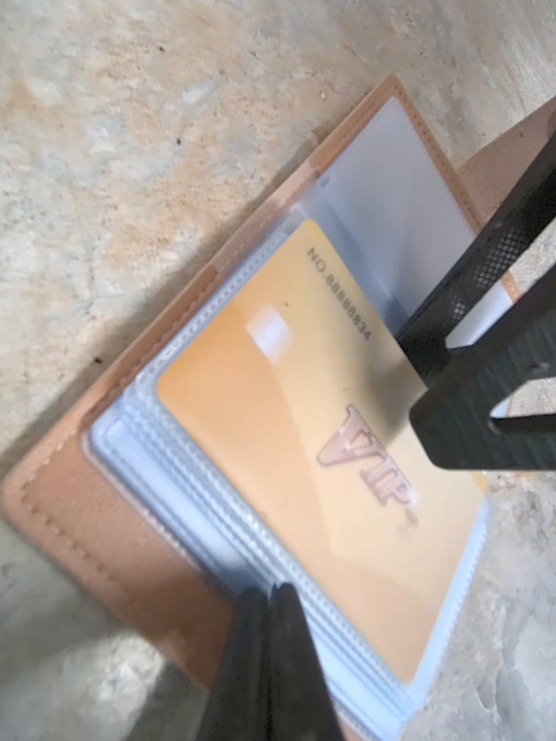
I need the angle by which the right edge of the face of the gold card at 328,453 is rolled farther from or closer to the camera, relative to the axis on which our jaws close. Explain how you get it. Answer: Normal (right, down, forward): [0.57, -0.16, -0.81]
Line between the fingertips: [1.00, -0.01, 0.03]
Result: Farther by 33°
